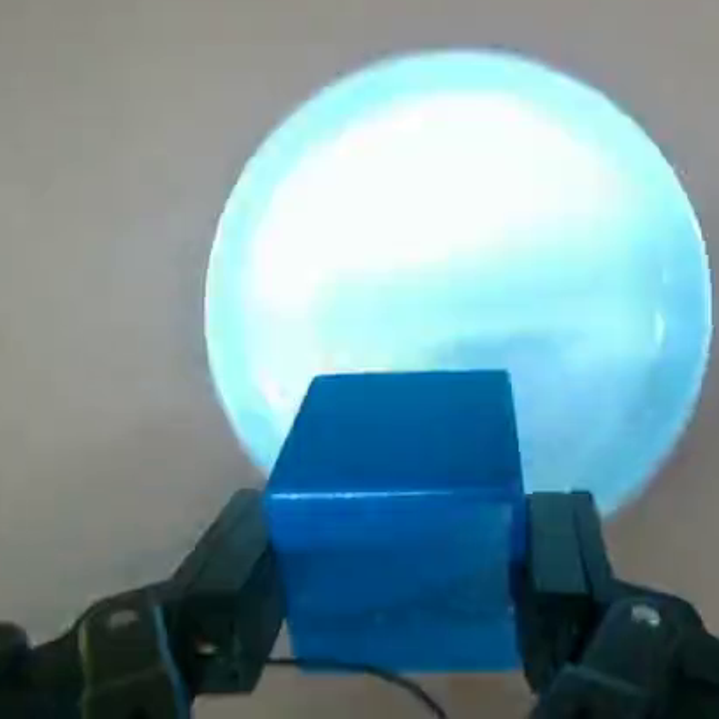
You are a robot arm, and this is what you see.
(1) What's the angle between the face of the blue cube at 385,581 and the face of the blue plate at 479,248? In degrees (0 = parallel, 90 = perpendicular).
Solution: 16 degrees
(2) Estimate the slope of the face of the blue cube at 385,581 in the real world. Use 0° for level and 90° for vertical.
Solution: 16 degrees
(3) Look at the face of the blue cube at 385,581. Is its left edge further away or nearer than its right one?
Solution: further away
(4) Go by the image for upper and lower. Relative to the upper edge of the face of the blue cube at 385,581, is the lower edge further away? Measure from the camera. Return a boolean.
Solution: true
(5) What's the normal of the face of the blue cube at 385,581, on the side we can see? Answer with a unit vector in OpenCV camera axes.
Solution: [-0.15, 0.40, -0.90]
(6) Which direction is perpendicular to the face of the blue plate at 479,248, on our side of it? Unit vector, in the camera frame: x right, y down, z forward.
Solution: [-0.09, 0.14, -0.99]
